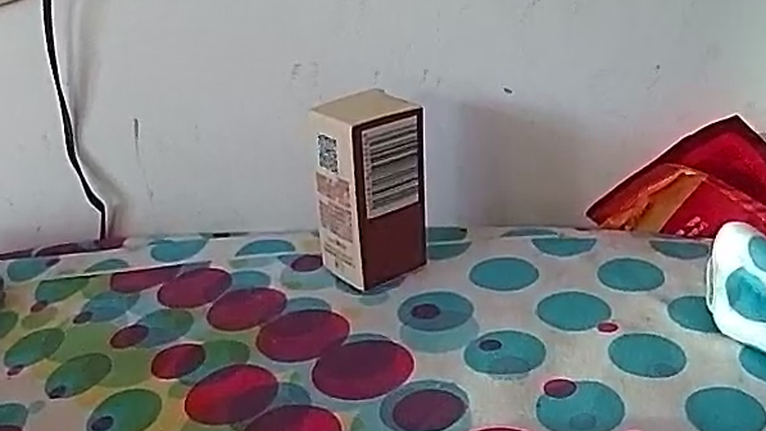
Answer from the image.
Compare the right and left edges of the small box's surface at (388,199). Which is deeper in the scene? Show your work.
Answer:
Normal (right, down, forward): [0.57, 0.31, -0.76]
Result: The right edge
